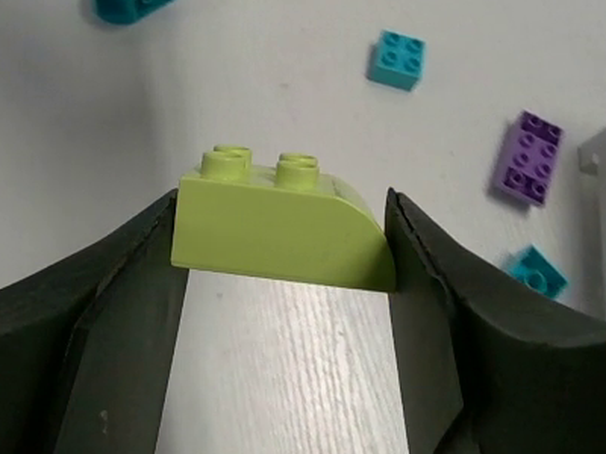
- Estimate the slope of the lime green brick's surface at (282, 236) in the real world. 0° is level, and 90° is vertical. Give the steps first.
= Normal (right, down, forward): x=0.00, y=0.24, z=-0.97
Up: x=0.17, y=-0.29, z=-0.94
Result: 32°.
